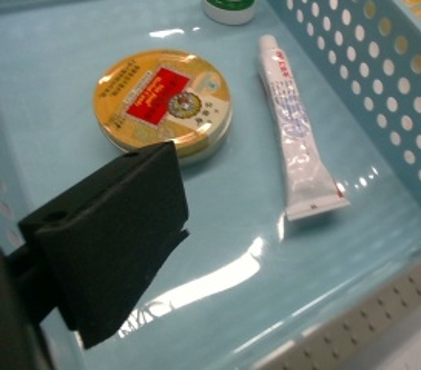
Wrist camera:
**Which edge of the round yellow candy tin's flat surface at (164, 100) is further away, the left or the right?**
Left

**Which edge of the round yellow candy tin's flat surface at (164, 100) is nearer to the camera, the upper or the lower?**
Lower

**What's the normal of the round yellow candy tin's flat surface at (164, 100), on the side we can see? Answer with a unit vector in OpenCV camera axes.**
x=-0.08, y=-0.42, z=-0.90

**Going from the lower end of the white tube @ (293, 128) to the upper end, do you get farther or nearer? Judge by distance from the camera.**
Farther

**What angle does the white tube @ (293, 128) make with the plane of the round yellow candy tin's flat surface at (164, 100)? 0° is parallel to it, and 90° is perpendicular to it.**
2 degrees

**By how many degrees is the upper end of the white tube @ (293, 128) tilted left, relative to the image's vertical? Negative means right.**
16

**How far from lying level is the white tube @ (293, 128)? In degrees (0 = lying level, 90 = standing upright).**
3 degrees

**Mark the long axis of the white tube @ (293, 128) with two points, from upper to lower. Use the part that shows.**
(265, 35) and (317, 213)

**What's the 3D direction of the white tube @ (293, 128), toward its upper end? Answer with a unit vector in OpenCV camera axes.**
x=-0.16, y=-0.90, z=0.41

